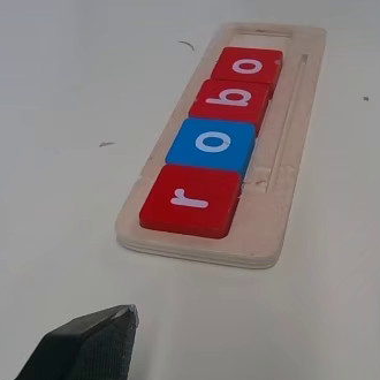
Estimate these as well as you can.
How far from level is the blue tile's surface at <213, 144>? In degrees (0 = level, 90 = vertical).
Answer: 2°
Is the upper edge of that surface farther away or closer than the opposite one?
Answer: farther away
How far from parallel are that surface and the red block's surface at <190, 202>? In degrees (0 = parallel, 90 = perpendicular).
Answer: 2°
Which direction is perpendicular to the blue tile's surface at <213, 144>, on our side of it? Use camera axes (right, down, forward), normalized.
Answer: [-0.08, -0.72, -0.69]
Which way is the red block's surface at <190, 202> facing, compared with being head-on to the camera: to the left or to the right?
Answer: left
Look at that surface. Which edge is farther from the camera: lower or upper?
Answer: upper
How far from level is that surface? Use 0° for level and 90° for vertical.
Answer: 3°
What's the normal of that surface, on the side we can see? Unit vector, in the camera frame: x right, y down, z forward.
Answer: [-0.11, -0.70, -0.70]
